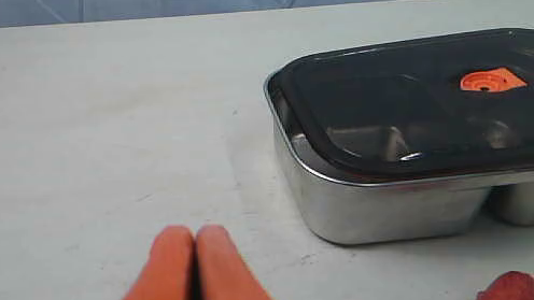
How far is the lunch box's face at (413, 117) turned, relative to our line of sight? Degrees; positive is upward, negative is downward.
55
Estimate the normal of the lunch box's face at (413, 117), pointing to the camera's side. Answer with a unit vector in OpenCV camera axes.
(-0.06, -0.79, -0.62)
